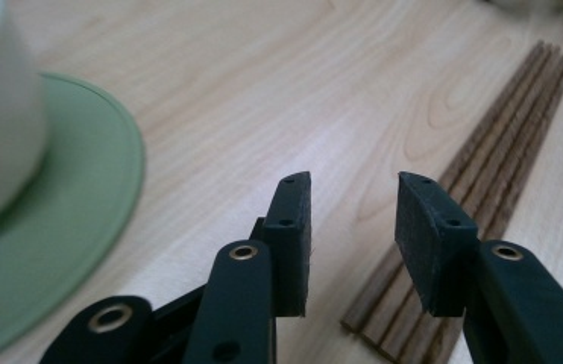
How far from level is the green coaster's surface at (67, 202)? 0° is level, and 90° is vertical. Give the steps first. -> Normal (right, down, forward): x=0.00, y=-0.57, z=-0.82
Up: x=-0.02, y=-0.58, z=-0.82
Result: 1 degree.
